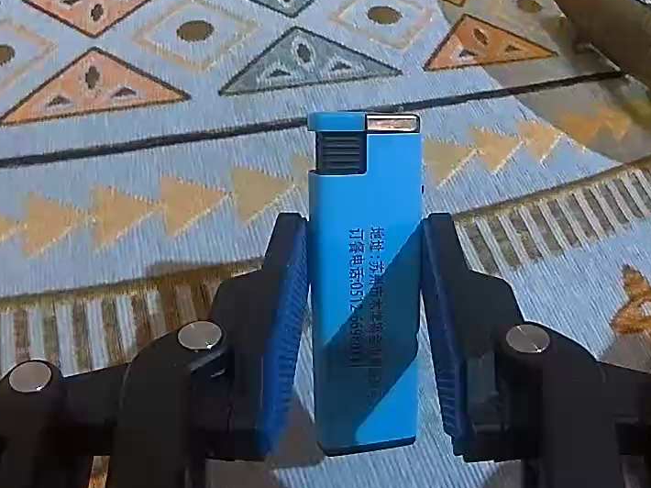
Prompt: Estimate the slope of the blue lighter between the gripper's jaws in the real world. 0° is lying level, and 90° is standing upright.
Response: 40°.

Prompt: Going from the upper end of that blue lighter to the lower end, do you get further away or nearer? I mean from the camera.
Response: Further away.

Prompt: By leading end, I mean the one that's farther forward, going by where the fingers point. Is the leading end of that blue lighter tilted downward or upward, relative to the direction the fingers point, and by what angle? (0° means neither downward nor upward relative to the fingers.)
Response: 70° up.

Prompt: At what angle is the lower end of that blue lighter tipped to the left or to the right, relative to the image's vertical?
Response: 0°.

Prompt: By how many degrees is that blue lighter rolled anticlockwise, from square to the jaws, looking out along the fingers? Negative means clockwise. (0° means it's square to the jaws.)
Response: 0

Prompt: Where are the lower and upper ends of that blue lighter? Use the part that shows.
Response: (365, 454) and (366, 112)

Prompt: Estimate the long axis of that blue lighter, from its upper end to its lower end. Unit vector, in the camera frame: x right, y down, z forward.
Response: [0.00, 0.98, 0.19]

